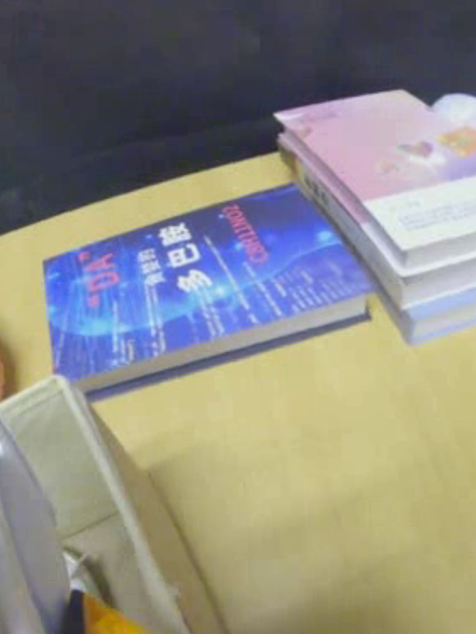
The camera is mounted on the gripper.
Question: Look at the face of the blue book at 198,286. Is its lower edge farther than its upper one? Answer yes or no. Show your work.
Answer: Normal (right, down, forward): x=-0.13, y=-0.63, z=-0.76
Result: no

